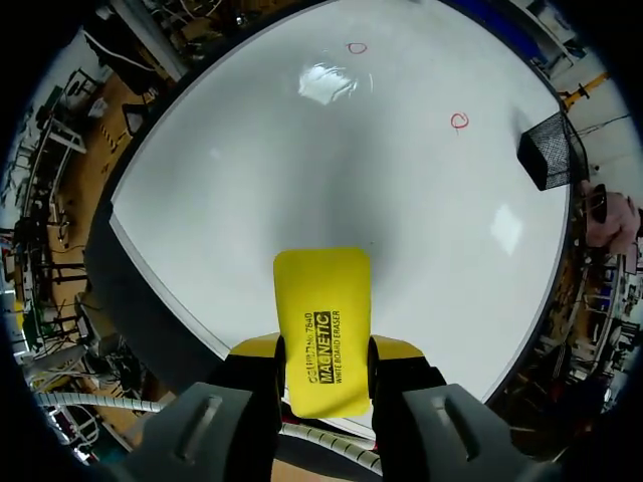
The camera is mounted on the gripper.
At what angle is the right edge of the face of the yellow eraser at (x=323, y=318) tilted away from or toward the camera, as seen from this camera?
0°.
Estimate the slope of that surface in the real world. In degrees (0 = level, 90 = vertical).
8°.
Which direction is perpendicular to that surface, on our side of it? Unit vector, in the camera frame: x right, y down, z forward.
x=-0.01, y=-0.19, z=-0.98
